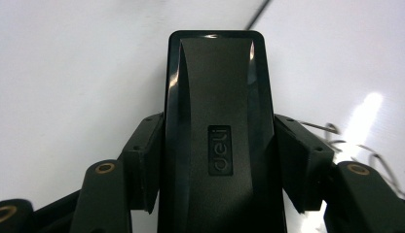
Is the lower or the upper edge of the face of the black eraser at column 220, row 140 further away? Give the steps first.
Normal (right, down, forward): (0.02, -0.34, -0.94)
Result: Upper.
